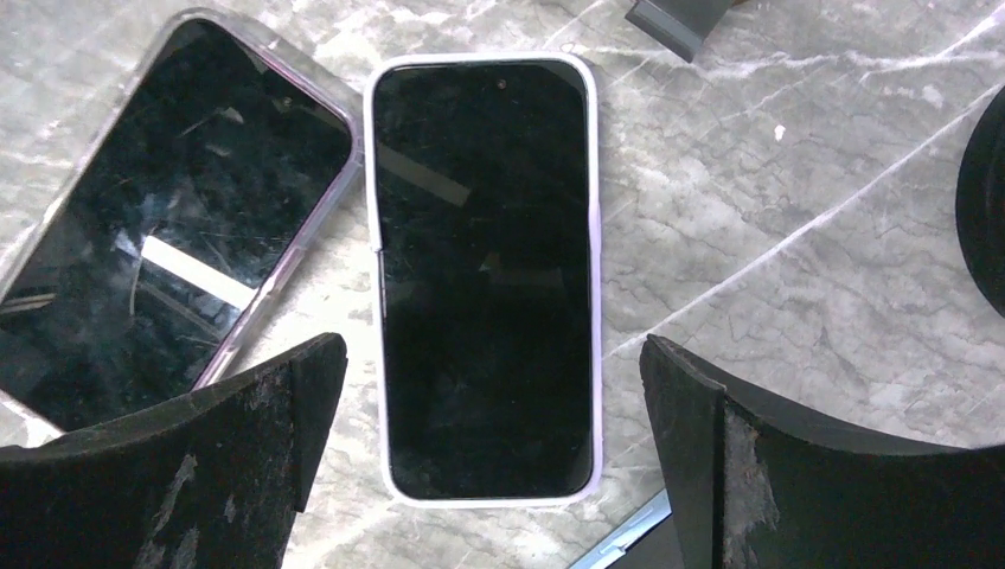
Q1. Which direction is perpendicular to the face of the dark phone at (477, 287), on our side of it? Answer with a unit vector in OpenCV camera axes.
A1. [-0.01, 0.10, -1.00]

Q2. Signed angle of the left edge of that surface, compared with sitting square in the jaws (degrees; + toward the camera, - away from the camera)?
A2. 1

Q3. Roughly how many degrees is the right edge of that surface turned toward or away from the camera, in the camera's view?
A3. Toward the camera by 4 degrees.

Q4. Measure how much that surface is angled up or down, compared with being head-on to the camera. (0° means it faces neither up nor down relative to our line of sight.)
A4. Down by 6 degrees.

